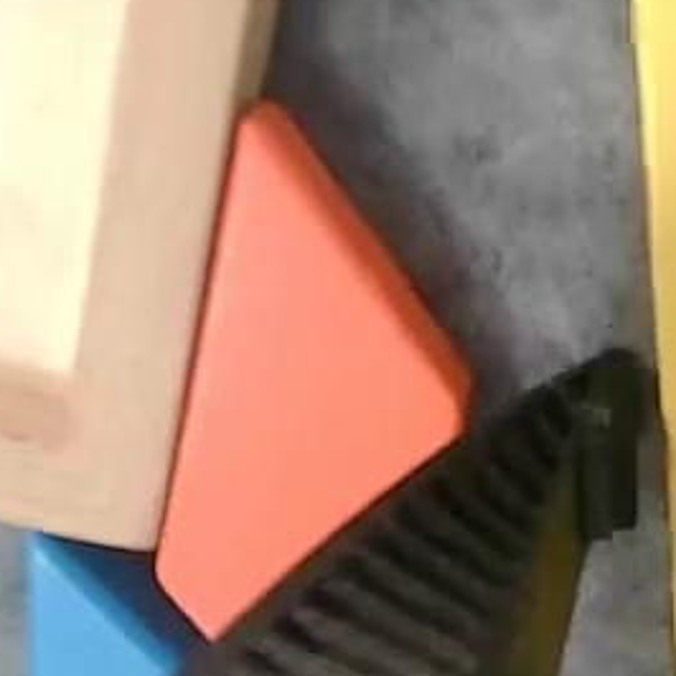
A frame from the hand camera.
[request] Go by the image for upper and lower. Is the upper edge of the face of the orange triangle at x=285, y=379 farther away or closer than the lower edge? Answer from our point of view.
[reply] closer
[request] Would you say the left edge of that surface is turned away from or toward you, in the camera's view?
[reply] away from me
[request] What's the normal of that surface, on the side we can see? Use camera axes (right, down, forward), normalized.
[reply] [-0.27, 0.40, -0.87]
